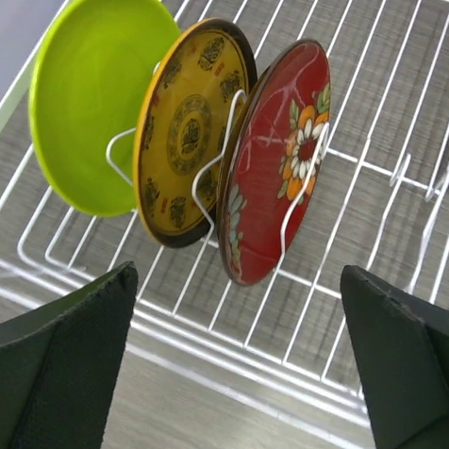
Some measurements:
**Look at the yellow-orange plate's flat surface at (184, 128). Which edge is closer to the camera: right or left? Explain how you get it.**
Normal (right, down, forward): x=0.83, y=0.35, z=-0.43
Result: left

